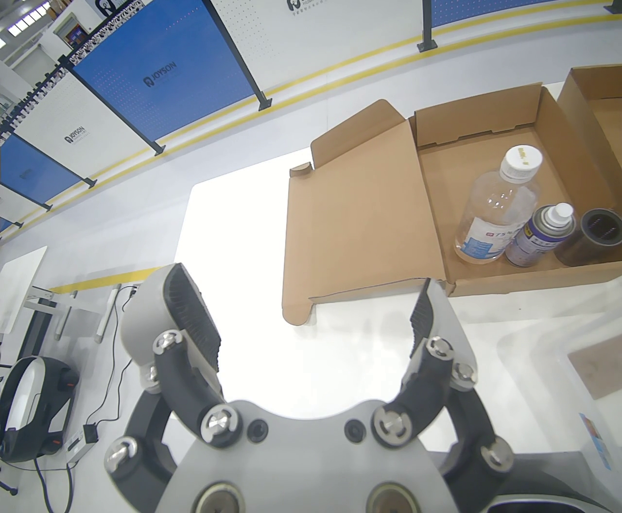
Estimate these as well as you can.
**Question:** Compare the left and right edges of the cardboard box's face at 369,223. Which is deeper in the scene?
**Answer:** Left

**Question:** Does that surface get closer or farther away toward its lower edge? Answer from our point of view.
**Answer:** Closer

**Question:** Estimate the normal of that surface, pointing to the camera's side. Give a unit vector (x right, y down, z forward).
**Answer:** x=-0.56, y=-0.36, z=-0.75

